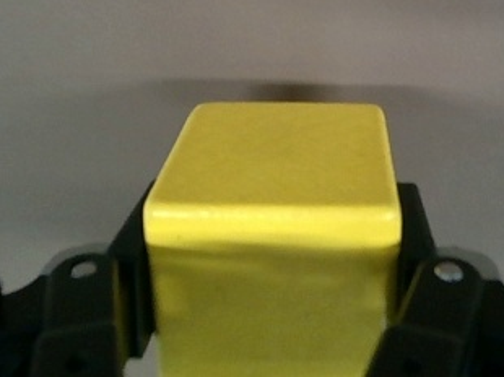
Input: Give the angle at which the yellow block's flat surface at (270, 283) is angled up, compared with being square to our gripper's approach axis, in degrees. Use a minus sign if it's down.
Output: -8
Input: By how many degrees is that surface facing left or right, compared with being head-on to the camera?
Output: left by 6 degrees
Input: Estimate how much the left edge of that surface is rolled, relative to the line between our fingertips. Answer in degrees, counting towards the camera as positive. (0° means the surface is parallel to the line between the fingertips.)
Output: -1
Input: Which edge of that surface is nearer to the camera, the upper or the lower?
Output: the upper edge
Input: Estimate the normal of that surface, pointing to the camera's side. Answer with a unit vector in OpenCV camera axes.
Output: (-0.11, 0.53, -0.84)
